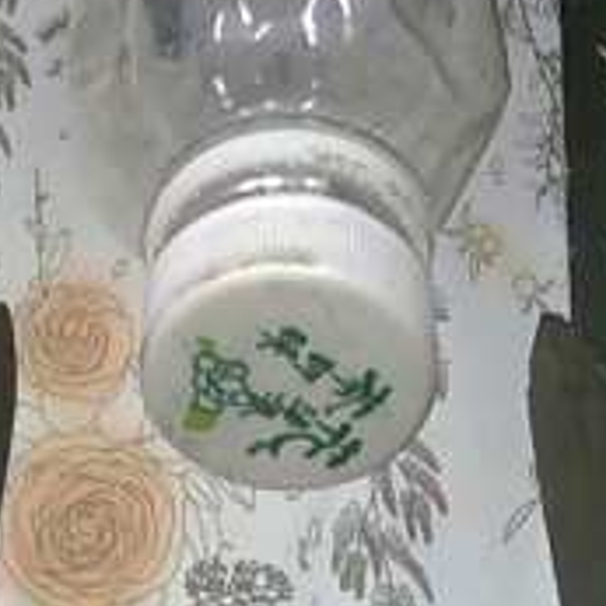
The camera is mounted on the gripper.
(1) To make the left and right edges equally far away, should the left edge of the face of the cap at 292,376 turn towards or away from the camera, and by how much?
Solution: turn it 1° towards the camera
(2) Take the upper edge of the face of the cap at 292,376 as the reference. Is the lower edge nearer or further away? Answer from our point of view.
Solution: further away
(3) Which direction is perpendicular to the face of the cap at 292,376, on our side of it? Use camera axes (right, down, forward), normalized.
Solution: [-0.01, 0.56, -0.83]
